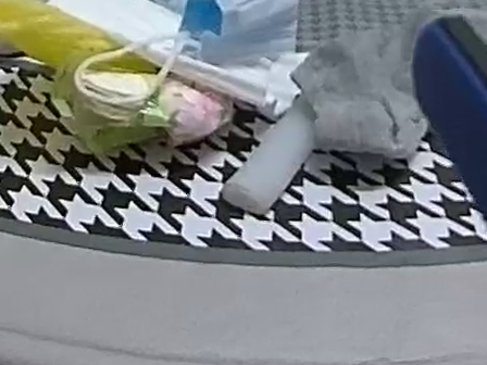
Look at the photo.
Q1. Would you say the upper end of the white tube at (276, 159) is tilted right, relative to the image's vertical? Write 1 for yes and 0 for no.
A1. 1

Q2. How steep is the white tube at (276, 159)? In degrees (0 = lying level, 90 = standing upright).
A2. 2 degrees

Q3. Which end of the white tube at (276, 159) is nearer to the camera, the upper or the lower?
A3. lower

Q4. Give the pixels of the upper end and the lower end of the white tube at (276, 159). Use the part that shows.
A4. (311, 106) and (239, 210)

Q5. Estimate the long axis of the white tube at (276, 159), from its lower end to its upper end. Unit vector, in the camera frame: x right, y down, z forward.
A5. [0.44, -0.62, 0.65]

